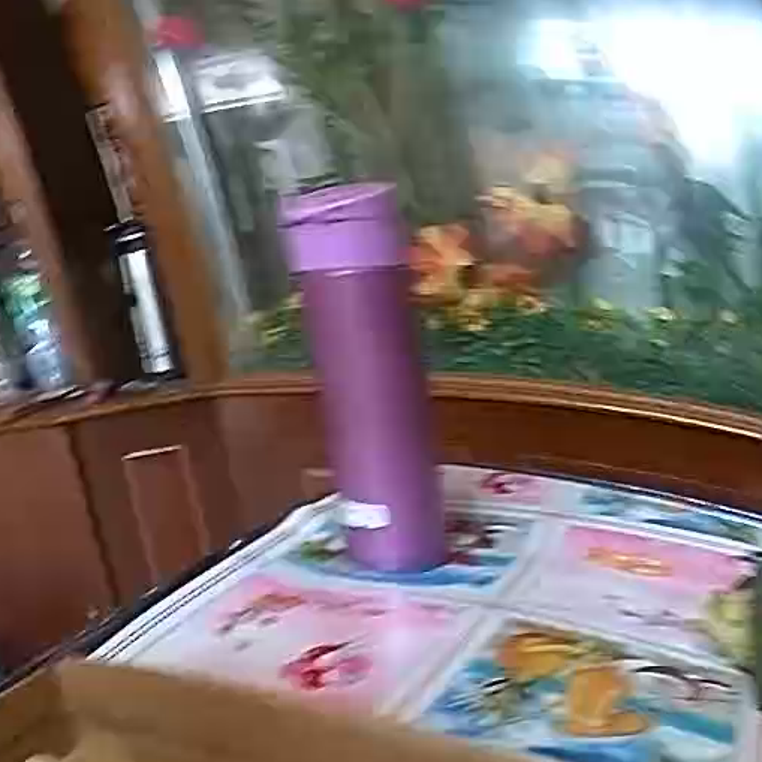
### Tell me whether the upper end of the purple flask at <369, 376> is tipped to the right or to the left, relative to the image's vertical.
Left.

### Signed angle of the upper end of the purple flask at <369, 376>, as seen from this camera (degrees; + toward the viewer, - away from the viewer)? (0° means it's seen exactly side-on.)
7

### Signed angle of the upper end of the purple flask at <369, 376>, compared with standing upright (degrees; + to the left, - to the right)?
4

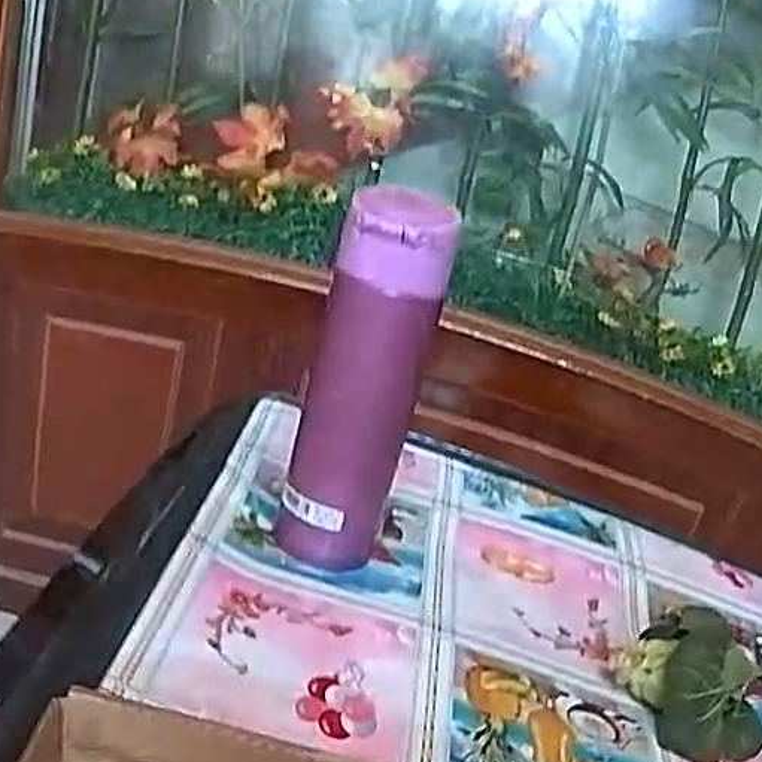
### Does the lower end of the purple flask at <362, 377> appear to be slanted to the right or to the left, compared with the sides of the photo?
Left.

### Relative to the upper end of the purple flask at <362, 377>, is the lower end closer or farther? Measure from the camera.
Farther.

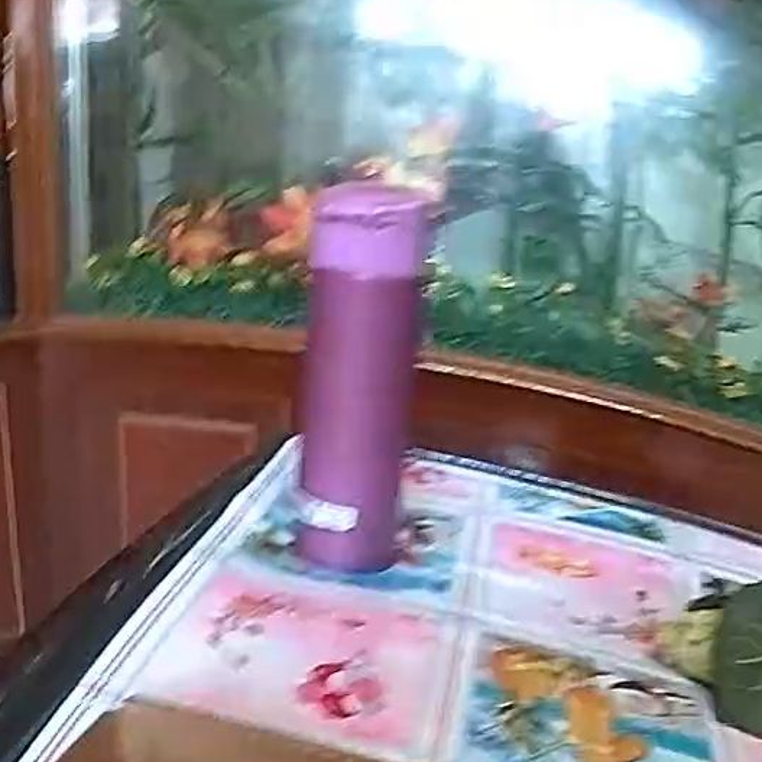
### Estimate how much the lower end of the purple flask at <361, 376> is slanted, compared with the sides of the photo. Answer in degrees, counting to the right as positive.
-6

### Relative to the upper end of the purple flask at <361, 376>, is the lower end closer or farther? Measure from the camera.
Farther.

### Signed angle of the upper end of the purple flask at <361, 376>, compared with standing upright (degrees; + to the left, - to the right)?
0

